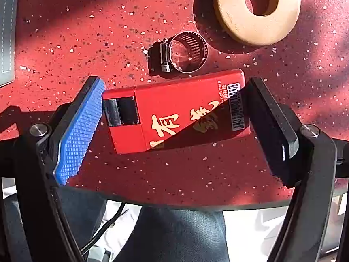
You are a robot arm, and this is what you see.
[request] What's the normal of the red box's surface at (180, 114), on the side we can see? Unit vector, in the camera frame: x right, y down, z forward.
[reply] [0.02, 0.38, -0.92]
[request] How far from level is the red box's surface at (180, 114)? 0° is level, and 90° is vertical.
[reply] 2°.
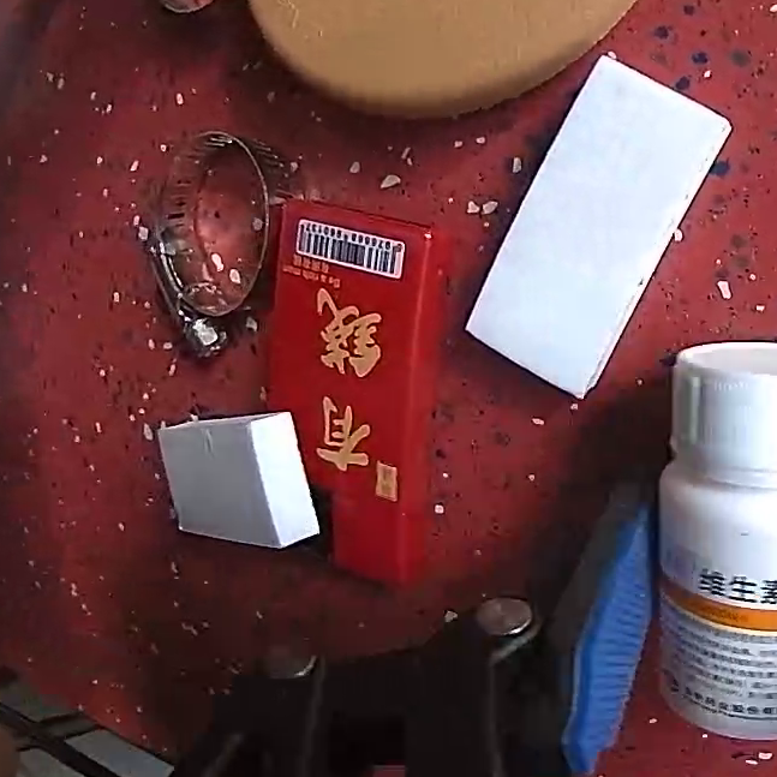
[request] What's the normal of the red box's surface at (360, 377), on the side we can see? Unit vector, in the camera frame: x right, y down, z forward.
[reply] [-0.49, 0.22, -0.84]
